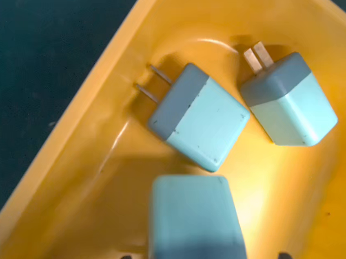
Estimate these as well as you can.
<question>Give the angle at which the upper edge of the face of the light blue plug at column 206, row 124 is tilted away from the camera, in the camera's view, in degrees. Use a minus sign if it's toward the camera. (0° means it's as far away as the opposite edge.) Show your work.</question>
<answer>Normal (right, down, forward): x=0.21, y=0.00, z=-0.98
Result: 1</answer>
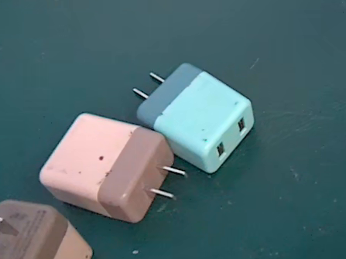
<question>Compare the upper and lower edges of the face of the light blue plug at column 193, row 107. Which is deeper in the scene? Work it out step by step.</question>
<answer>Normal (right, down, forward): x=-0.24, y=-0.52, z=-0.82
Result: The upper edge</answer>
